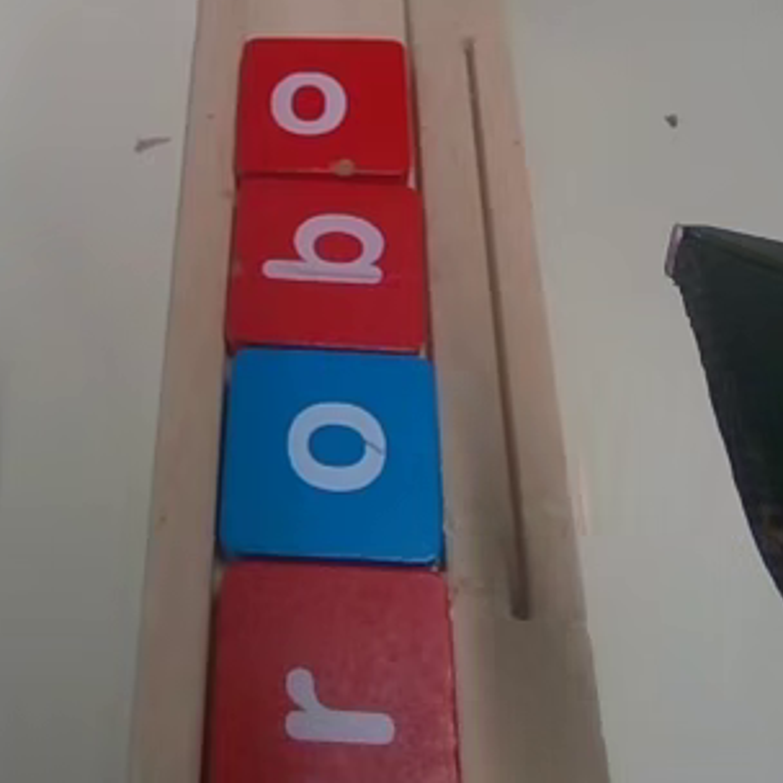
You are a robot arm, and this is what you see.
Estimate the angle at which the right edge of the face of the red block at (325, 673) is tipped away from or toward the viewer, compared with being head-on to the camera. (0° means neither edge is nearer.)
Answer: Away by 2°
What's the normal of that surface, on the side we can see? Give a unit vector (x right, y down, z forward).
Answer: (0.09, -0.38, -0.92)
